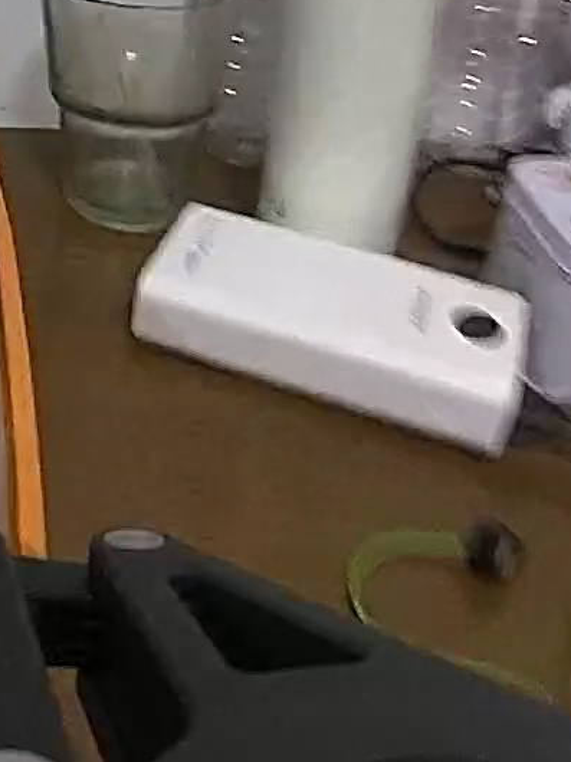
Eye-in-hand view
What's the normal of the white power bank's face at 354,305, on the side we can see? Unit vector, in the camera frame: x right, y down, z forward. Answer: (0.17, -0.73, -0.66)
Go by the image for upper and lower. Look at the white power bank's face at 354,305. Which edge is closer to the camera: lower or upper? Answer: lower
